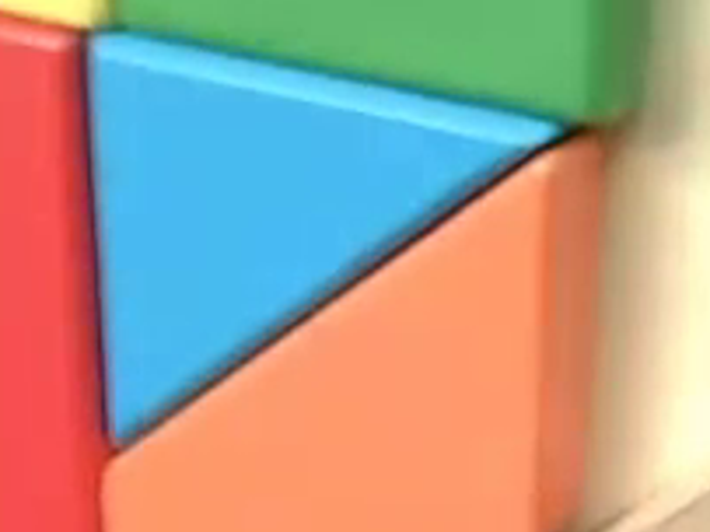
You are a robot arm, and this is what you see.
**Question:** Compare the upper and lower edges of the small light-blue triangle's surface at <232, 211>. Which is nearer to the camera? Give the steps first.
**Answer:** Normal (right, down, forward): x=-0.48, y=0.41, z=-0.77
Result: upper

